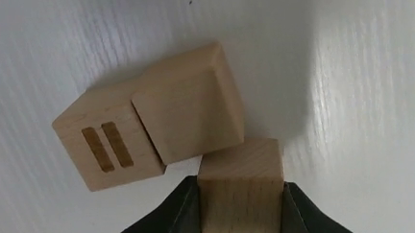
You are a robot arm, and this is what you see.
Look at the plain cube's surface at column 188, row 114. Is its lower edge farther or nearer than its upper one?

Farther

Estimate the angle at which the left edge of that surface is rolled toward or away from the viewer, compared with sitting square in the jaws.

Toward by 1 degree

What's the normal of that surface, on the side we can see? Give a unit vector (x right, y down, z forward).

x=-0.06, y=0.42, z=-0.90

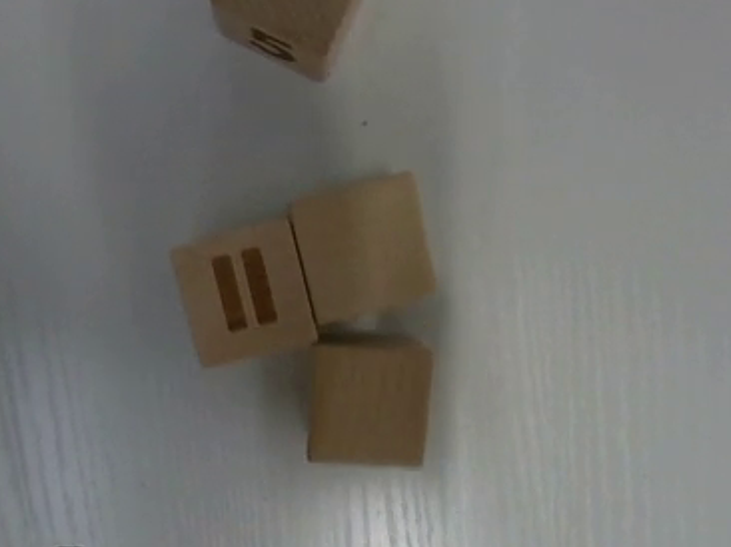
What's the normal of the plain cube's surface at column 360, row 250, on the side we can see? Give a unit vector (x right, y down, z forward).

x=0.09, y=0.02, z=-1.00

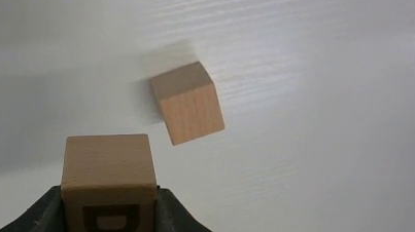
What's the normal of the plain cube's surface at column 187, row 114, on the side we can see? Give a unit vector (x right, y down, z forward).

x=0.23, y=0.54, z=-0.81

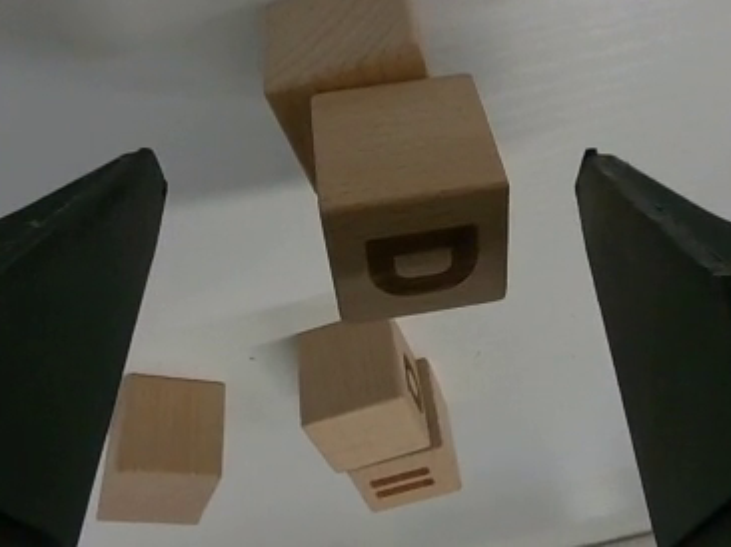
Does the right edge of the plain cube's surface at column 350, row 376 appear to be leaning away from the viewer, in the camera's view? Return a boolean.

False

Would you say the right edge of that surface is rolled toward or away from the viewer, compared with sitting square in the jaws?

Toward

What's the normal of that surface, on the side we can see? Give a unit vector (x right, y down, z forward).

x=-0.29, y=-0.58, z=-0.76

